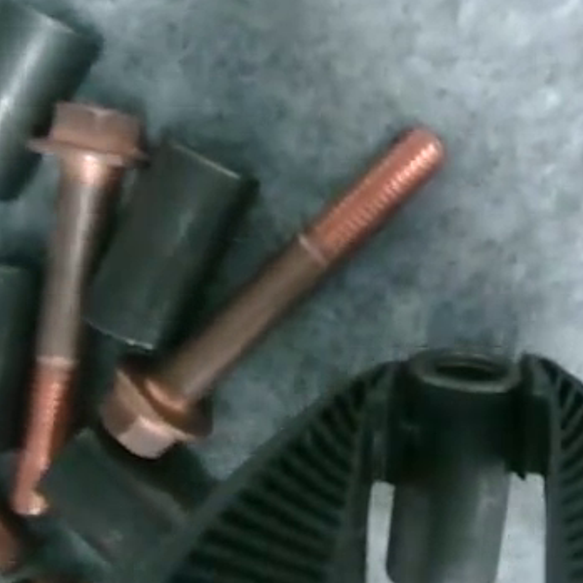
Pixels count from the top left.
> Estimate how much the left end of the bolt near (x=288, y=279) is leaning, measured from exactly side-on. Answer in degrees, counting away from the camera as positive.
11
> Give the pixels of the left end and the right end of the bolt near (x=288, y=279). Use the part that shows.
(x=120, y=443) and (x=434, y=135)
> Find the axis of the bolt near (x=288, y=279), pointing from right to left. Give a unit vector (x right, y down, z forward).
(-0.69, 0.70, 0.19)
